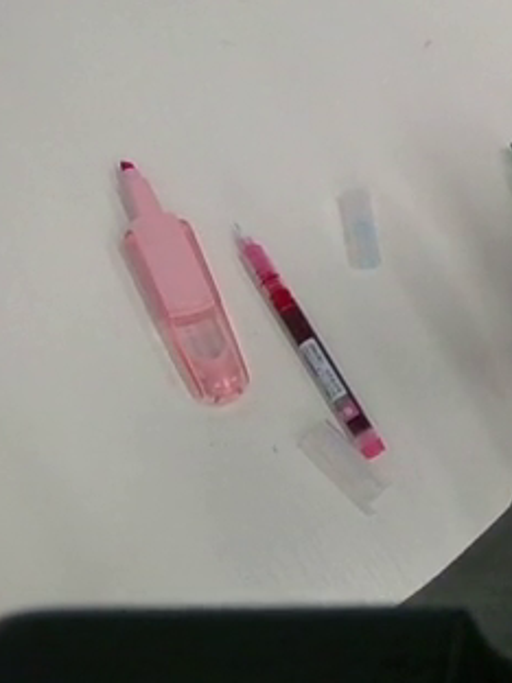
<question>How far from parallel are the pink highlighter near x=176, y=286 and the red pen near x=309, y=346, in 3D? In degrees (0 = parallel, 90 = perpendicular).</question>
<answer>6 degrees</answer>
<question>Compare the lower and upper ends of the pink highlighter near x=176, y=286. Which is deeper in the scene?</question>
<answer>upper</answer>
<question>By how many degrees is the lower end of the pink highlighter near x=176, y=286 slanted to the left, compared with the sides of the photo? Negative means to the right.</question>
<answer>-23</answer>
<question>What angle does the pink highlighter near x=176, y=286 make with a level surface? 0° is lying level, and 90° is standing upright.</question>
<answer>0 degrees</answer>
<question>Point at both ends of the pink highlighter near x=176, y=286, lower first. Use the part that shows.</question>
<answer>x=226, y=402 and x=124, y=162</answer>
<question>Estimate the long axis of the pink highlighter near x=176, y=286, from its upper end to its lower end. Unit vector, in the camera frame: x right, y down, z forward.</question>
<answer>(0.35, 0.87, -0.35)</answer>
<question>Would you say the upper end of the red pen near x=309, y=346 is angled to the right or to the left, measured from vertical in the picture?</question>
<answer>left</answer>
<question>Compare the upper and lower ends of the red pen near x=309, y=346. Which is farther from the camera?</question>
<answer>upper</answer>
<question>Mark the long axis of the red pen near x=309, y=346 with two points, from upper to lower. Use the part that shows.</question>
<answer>x=238, y=230 and x=376, y=456</answer>
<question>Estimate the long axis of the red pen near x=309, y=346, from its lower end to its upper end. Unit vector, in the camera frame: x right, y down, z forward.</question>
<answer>(-0.45, -0.82, 0.35)</answer>
